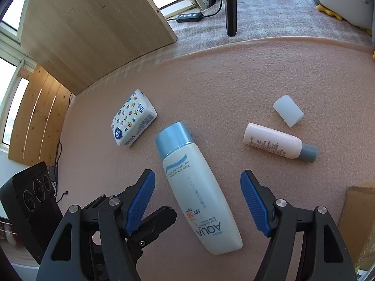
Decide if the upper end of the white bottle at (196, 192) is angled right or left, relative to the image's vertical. left
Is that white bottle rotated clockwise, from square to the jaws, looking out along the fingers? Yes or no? no
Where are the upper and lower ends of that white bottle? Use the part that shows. (166, 126) and (230, 254)
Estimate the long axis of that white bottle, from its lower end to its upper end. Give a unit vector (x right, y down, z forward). x=-0.41, y=-0.83, z=0.37
